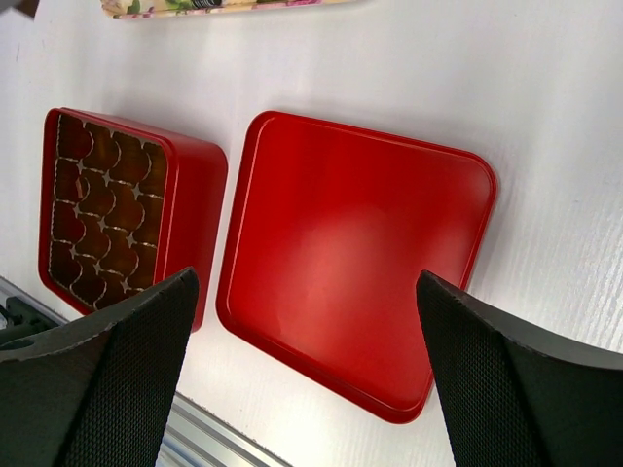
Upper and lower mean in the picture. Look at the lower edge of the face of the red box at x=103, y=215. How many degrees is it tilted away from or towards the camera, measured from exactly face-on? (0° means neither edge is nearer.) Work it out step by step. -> Normal (right, down, forward): (-0.49, 0.08, -0.87)
Result: 5 degrees away
